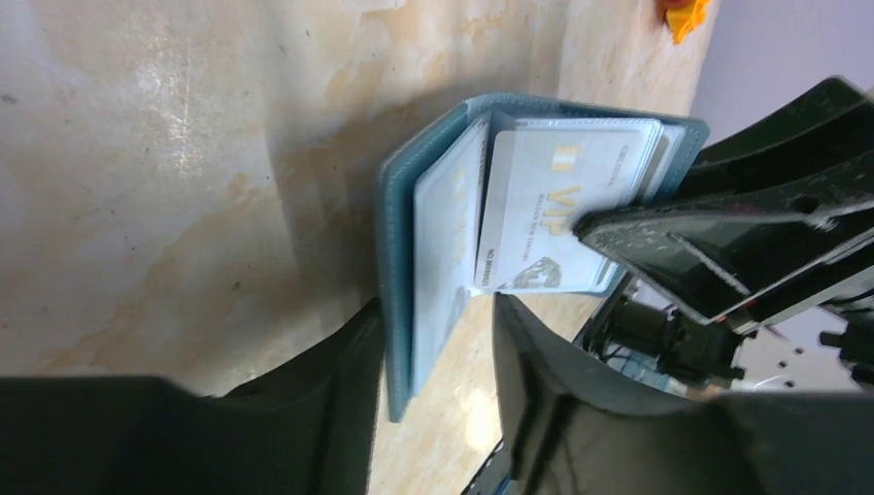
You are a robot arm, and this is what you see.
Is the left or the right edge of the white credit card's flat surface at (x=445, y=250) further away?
the right edge

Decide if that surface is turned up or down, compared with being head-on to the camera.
down

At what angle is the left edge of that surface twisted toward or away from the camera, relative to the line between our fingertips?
68° toward the camera

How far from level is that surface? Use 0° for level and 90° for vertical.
14°

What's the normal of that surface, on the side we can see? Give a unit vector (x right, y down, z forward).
(0.92, 0.24, -0.31)

